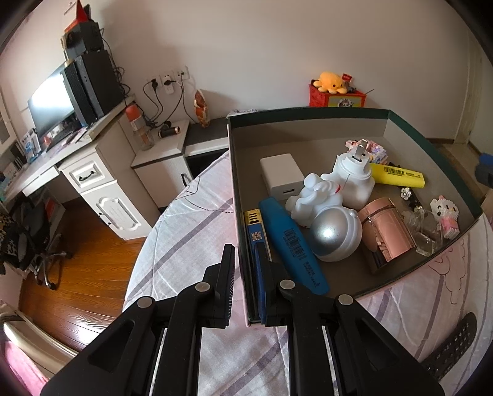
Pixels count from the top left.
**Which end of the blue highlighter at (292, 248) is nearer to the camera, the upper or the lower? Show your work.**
Ends: lower (320, 297); upper (263, 199)
Axis, upper to lower (right, down, forward): [0.40, 0.72, -0.57]
Result: lower

